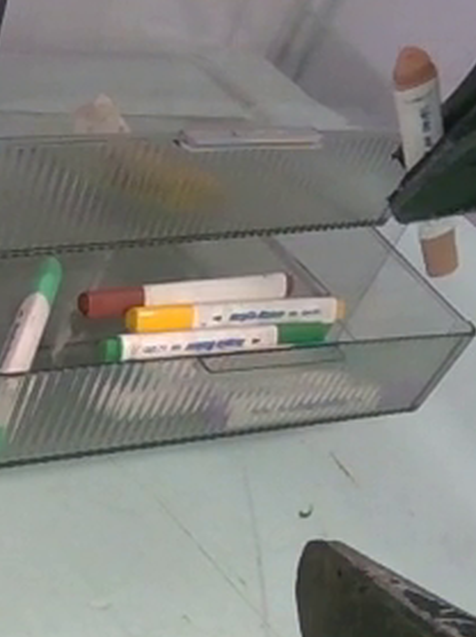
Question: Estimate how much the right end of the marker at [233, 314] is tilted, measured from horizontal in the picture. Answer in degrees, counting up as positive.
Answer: 3

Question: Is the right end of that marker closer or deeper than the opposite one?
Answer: Deeper

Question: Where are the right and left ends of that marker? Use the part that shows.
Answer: [344, 307] and [126, 320]

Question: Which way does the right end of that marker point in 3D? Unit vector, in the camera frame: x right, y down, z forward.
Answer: [0.79, -0.04, 0.61]

